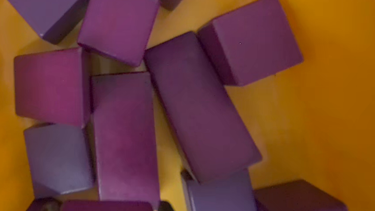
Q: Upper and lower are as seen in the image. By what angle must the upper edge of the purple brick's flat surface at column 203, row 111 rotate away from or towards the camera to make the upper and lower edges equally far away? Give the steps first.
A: Normal (right, down, forward): [0.09, -0.21, -0.97]
Result: Turn it 11 degrees towards the camera
